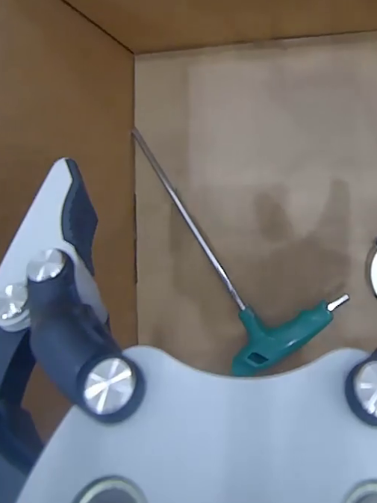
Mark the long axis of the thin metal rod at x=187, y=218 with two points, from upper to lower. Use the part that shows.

x=133, y=128 and x=244, y=309

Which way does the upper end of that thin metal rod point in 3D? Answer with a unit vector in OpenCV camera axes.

x=-0.54, y=-0.84, z=0.02

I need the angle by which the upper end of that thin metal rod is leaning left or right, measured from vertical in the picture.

Left by 32°

